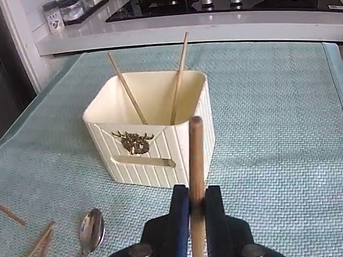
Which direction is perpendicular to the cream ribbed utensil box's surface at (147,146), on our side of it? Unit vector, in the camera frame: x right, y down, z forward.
x=-0.25, y=0.67, z=-0.70
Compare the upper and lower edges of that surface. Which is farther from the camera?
Lower.
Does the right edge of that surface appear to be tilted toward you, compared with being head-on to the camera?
Yep.
